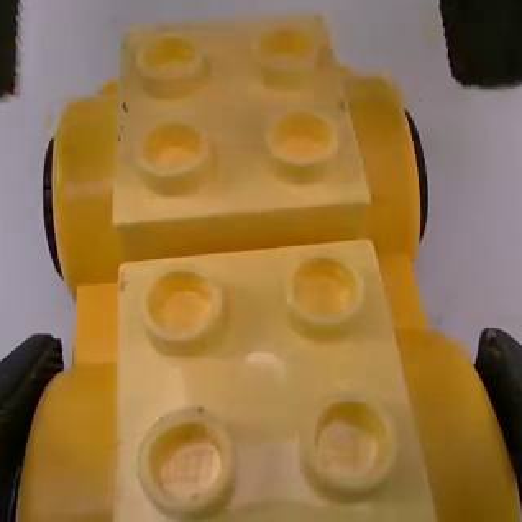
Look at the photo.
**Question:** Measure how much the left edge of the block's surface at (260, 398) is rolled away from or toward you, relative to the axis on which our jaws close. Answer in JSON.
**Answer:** {"direction": "none", "degrees": 0}

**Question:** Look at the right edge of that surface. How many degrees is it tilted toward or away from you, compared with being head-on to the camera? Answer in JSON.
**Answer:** {"direction": "toward", "degrees": 1}

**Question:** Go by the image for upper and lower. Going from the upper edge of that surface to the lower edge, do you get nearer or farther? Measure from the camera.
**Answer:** Nearer

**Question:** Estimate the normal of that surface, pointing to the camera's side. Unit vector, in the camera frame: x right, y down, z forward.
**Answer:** [-0.02, -0.39, -0.92]

